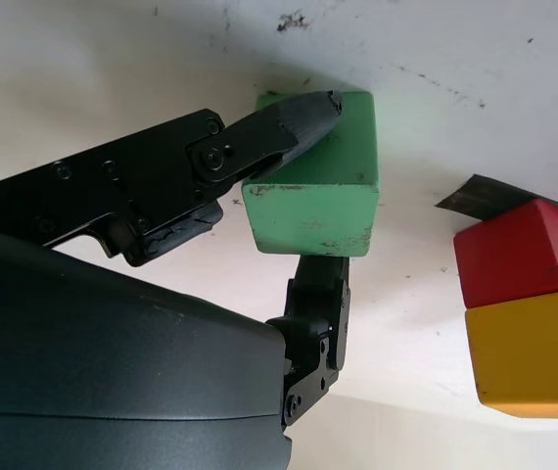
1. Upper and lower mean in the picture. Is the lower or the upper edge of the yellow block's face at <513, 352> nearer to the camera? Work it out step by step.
Normal (right, down, forward): [-0.82, -0.35, -0.45]
Result: lower
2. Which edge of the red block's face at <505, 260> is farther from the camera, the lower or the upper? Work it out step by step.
Normal (right, down, forward): [-0.87, -0.31, -0.38]
Result: upper
